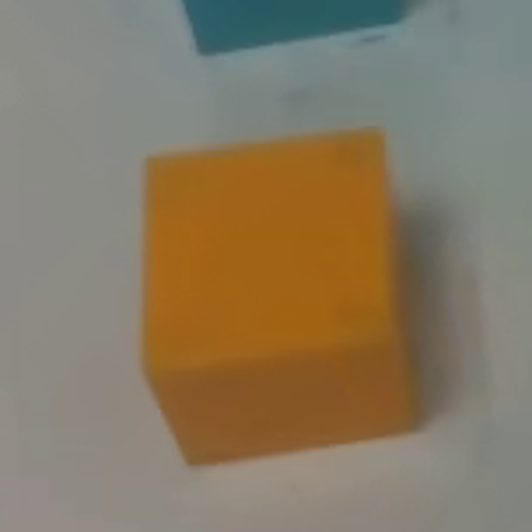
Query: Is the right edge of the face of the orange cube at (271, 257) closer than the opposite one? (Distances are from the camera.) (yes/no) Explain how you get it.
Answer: Normal (right, down, forward): (-0.15, -0.47, -0.87)
Result: yes
